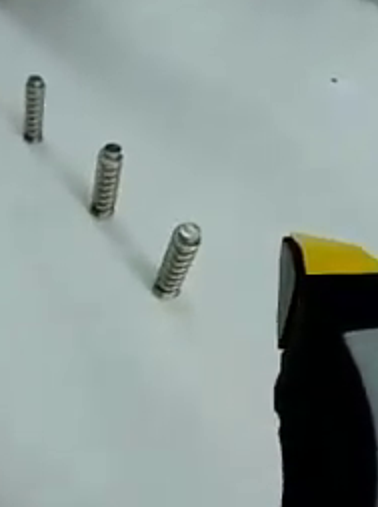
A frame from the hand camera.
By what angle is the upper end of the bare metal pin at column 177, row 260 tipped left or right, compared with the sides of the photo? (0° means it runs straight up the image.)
22° right
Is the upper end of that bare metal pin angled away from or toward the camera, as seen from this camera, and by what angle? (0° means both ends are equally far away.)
50° toward the camera
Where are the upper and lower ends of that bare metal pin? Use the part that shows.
column 191, row 223 and column 162, row 297
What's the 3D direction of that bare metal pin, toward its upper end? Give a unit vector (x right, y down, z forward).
x=0.23, y=-0.63, z=-0.74
